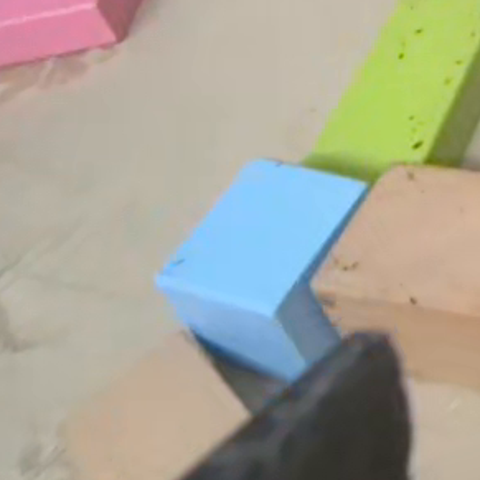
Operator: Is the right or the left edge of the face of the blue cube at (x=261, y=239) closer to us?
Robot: Right.
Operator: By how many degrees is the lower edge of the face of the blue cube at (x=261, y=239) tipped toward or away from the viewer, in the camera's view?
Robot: 40 deg toward.
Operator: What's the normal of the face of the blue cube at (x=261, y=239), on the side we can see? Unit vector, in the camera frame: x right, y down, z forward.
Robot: x=-0.41, y=-0.58, z=-0.70
